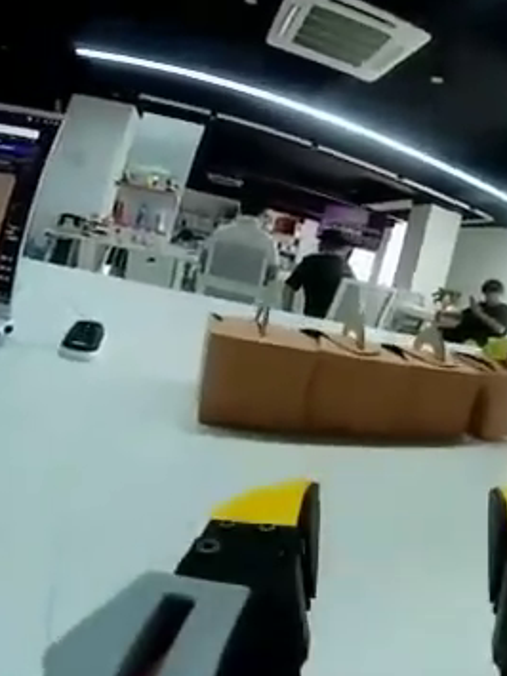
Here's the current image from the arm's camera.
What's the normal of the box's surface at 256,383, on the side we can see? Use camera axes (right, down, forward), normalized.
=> x=0.13, y=0.25, z=-0.96
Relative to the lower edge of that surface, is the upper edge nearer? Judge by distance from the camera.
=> Yes
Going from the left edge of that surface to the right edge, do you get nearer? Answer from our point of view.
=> No
